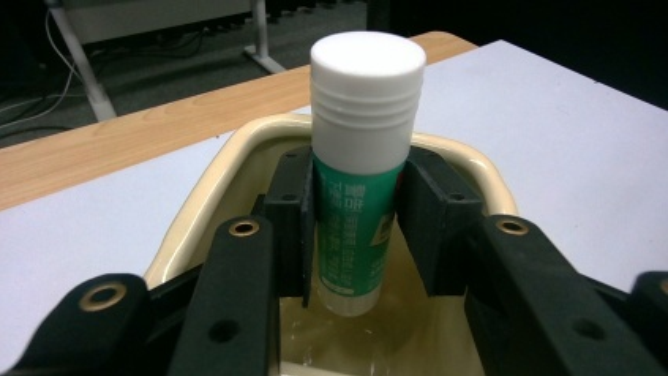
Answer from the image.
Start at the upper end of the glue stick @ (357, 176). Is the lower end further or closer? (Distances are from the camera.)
Further.
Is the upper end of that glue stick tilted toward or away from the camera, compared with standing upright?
Away.
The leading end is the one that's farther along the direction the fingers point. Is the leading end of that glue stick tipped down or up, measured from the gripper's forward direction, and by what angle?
Down by 71°.
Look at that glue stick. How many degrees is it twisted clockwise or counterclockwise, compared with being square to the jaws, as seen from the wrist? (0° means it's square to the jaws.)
Clockwise by 3°.
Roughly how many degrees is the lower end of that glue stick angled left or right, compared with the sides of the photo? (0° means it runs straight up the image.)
Left by 7°.
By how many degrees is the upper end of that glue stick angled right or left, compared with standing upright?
Left by 2°.
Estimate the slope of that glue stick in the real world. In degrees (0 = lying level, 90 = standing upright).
81°.
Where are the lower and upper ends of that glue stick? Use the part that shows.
(341, 315) and (374, 32)
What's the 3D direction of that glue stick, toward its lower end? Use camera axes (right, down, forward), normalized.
(-0.06, 0.81, 0.58)
